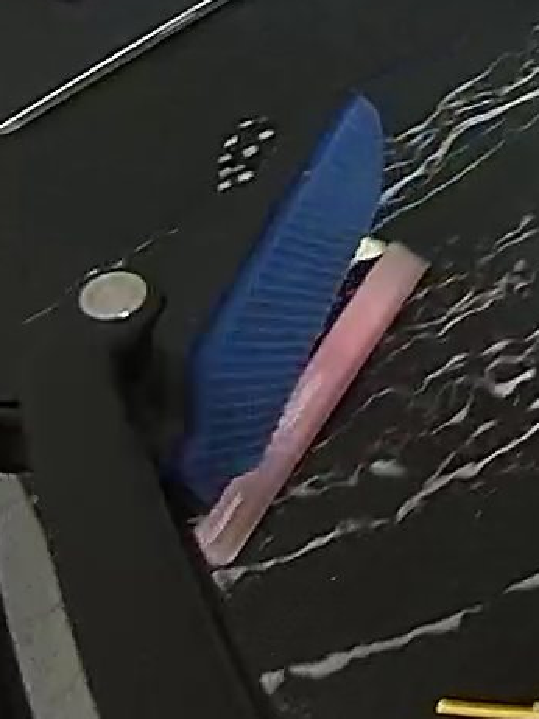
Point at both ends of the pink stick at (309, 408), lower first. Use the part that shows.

(211, 564) and (408, 249)

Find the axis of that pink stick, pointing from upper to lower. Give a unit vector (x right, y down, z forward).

x=-0.52, y=0.82, z=0.24

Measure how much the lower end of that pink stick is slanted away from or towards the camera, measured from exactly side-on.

away by 16 deg

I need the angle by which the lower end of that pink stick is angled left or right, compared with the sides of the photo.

left by 32 deg

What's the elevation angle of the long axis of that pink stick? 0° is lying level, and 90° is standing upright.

1 deg

